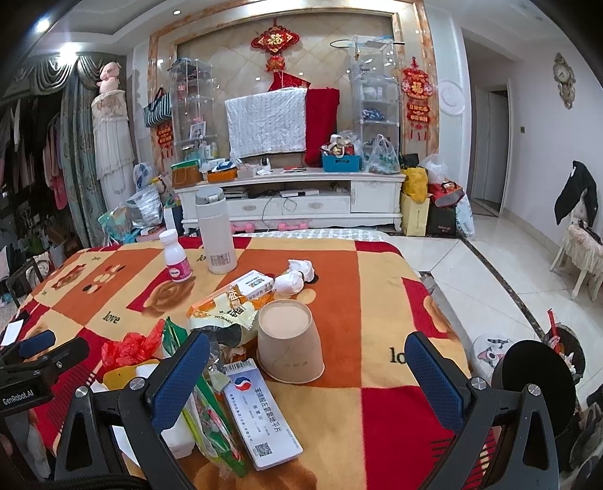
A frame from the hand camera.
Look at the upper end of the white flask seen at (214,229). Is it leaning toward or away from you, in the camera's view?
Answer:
toward
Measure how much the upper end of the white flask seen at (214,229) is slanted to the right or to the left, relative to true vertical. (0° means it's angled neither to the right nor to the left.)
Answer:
1° right
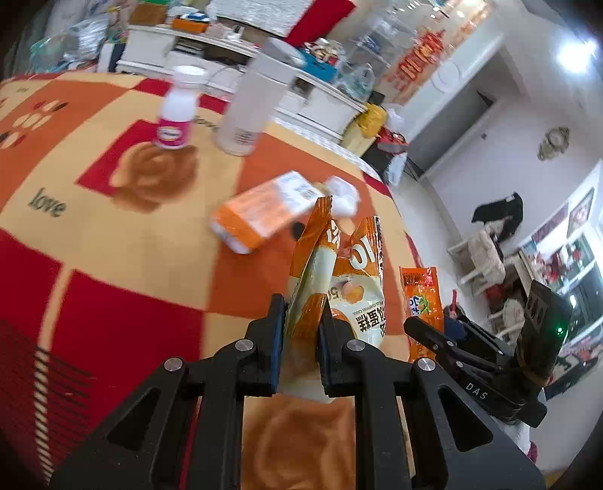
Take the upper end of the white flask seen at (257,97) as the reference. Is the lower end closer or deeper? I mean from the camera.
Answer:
deeper
